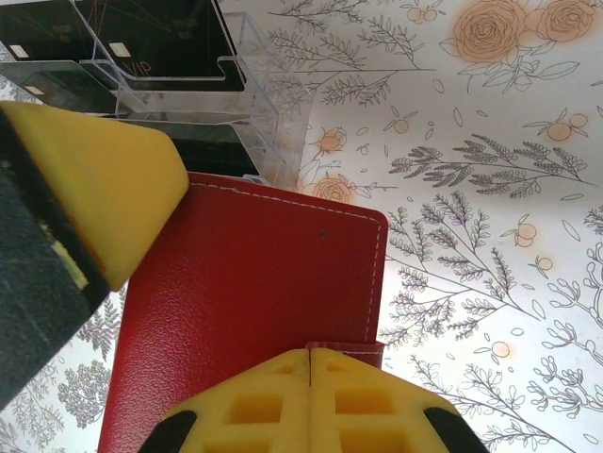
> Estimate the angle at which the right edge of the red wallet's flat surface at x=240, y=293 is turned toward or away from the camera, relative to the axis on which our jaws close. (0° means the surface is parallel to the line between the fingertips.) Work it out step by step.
Normal (right, down, forward): [0.06, -0.03, -1.00]
Line between the fingertips: [1.00, -0.02, -0.01]
Result: 4 deg away from the camera
